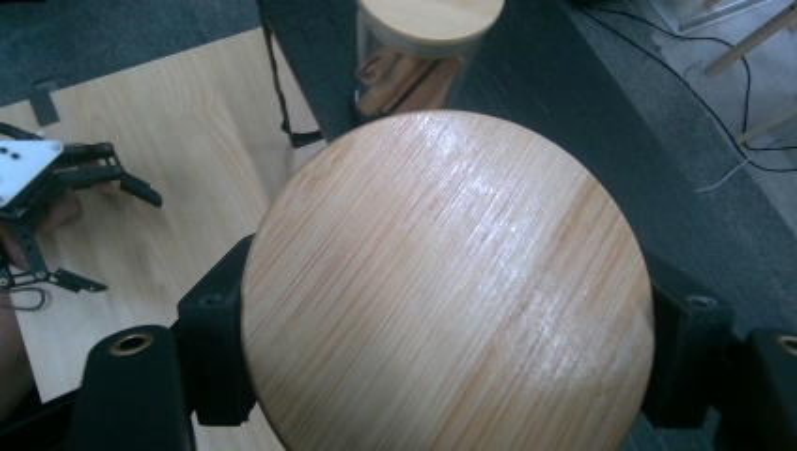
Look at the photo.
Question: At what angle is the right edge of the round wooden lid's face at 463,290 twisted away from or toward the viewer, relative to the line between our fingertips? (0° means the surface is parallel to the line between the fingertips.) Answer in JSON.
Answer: {"direction": "away", "degrees": 3}

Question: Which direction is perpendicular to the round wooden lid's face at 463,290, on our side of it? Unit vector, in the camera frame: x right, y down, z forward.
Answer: (0.06, -0.28, -0.96)

